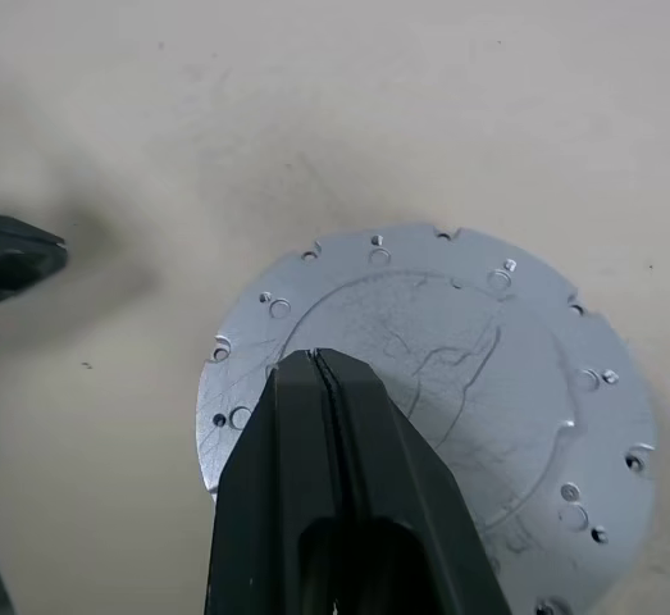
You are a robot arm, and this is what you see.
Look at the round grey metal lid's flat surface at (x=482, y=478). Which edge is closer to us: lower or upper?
The lower edge.
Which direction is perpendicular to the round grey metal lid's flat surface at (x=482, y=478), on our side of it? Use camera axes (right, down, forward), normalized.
(-0.07, -0.49, -0.87)
